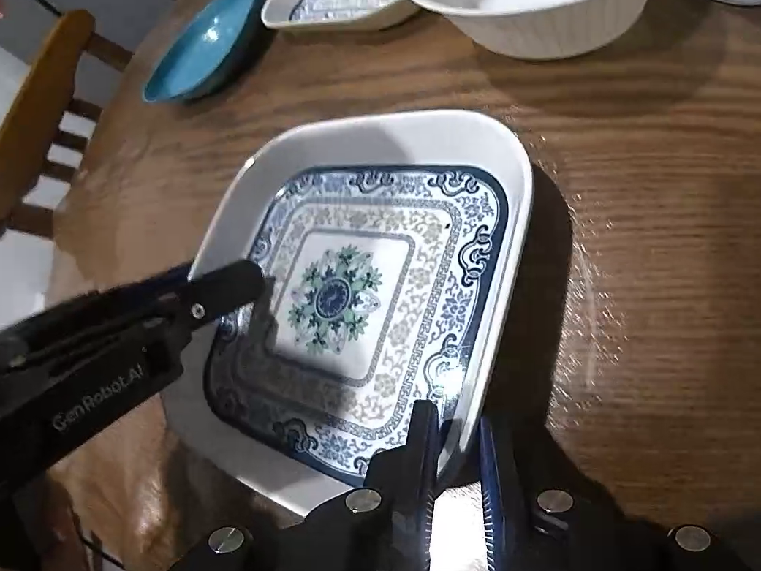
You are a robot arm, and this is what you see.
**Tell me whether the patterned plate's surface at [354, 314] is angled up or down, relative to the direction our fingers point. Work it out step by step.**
Normal (right, down, forward): x=-0.51, y=-0.30, z=-0.81
Fingers: x=0.16, y=-0.23, z=0.96
Result: Up.

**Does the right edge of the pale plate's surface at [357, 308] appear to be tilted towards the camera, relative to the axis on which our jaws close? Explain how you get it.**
Normal (right, down, forward): x=-0.51, y=-0.30, z=-0.81
Line between the fingertips: x=0.99, y=0.00, z=-0.17
Result: Yes.

